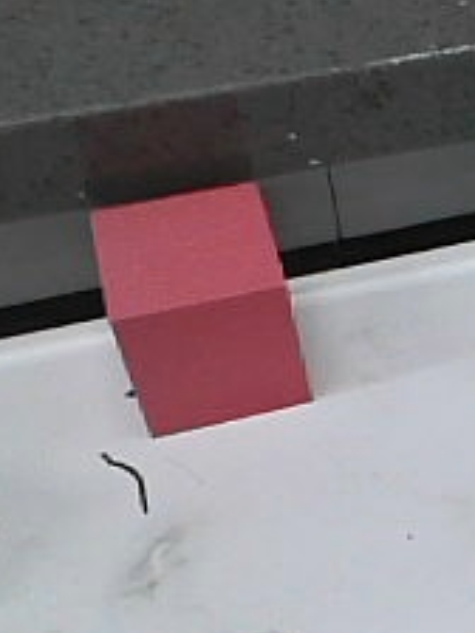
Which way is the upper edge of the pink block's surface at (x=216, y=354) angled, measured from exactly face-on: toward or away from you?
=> toward
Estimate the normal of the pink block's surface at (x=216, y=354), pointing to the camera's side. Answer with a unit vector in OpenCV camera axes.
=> x=0.15, y=0.66, z=-0.73
